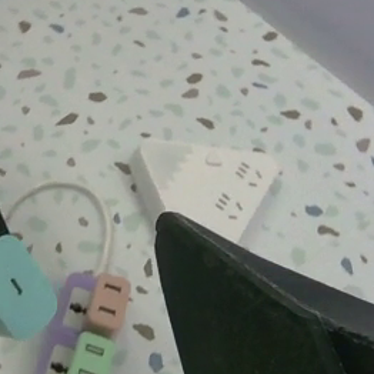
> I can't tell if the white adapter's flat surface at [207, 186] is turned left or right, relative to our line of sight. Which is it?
right
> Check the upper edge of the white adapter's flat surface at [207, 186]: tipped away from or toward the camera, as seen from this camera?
away
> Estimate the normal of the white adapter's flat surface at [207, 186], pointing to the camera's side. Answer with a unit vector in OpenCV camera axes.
(0.42, -0.39, -0.82)
